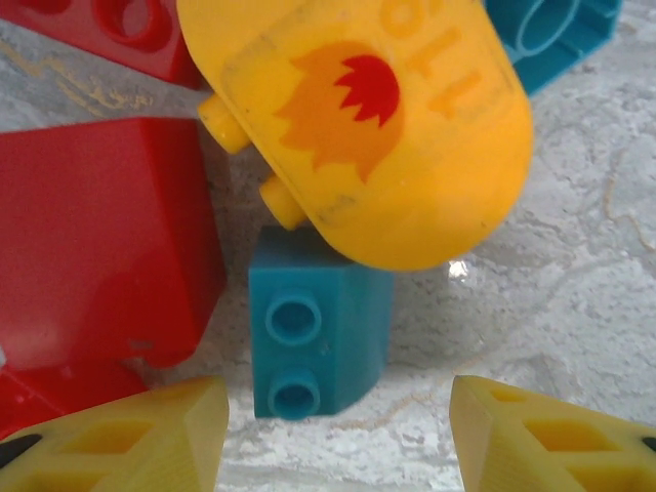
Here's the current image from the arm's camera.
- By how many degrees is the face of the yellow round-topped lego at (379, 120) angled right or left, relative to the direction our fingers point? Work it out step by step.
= Normal (right, down, forward): x=0.07, y=0.30, z=-0.95
Fingers: x=0.02, y=-0.43, z=0.90
Result: 6° right
